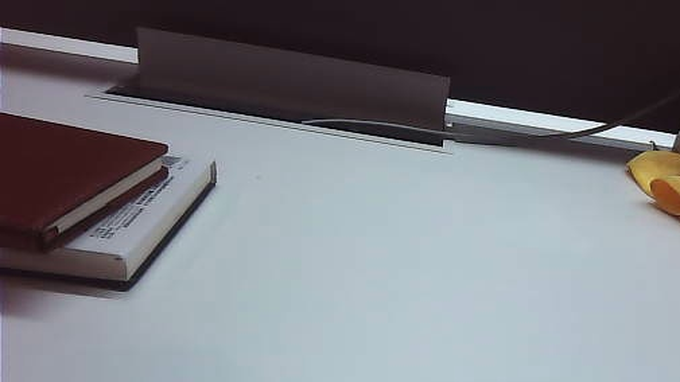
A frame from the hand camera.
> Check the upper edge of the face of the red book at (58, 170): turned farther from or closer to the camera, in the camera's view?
farther
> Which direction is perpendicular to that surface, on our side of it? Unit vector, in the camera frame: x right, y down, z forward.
x=0.09, y=-0.91, z=-0.39
